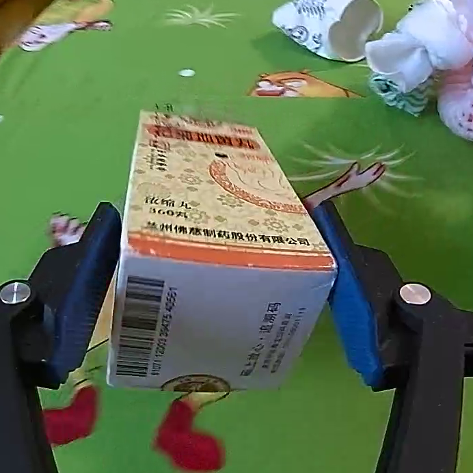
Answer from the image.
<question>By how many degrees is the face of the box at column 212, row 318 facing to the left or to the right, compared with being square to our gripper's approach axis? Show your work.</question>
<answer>Normal (right, down, forward): [0.17, 0.58, -0.80]
Fingers: [-0.05, -0.54, 0.84]
Result: right by 7 degrees</answer>
